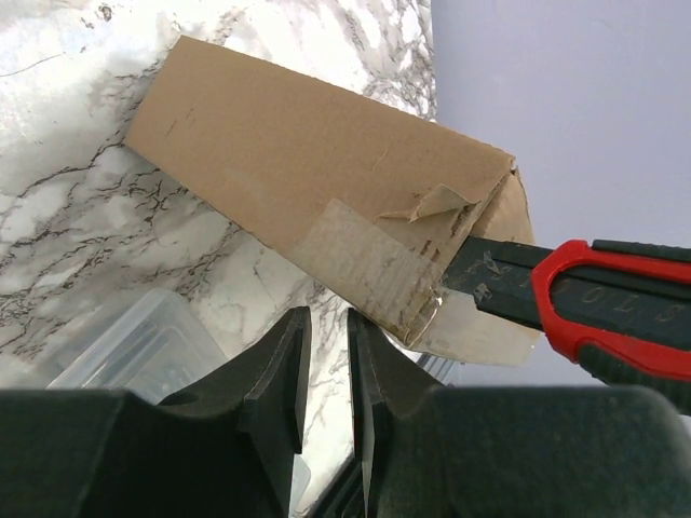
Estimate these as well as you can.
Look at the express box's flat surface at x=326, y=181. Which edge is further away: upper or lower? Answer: Upper.
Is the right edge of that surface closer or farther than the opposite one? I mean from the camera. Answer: Closer.
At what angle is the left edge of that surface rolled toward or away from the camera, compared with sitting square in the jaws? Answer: 29 degrees away.
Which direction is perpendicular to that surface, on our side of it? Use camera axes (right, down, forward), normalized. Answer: x=-0.50, y=-0.23, z=-0.83
